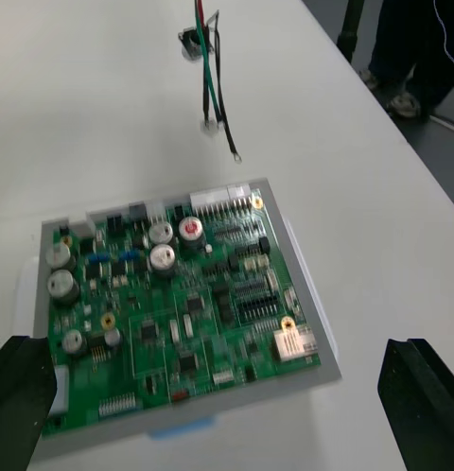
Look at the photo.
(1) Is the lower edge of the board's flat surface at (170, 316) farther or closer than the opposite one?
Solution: closer
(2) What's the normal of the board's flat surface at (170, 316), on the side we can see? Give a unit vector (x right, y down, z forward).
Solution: x=-0.02, y=-0.45, z=-0.89
